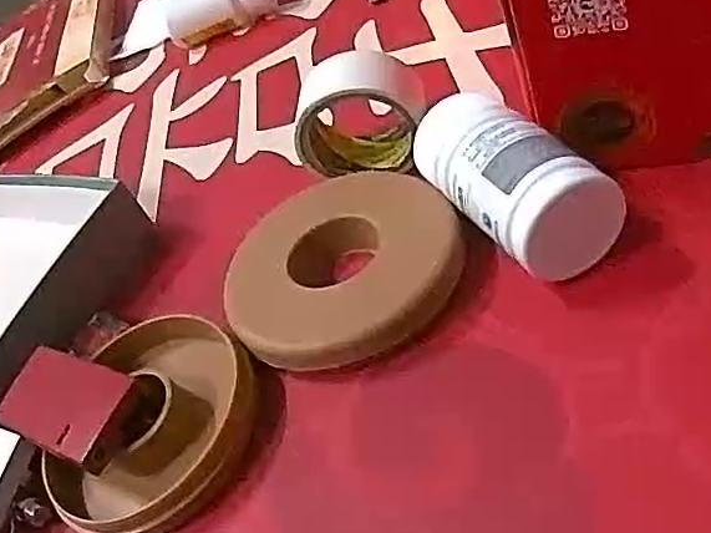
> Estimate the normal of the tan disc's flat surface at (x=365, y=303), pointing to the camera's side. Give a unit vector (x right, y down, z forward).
[-0.35, -0.66, -0.67]
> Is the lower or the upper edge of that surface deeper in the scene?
upper
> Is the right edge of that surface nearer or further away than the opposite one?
nearer
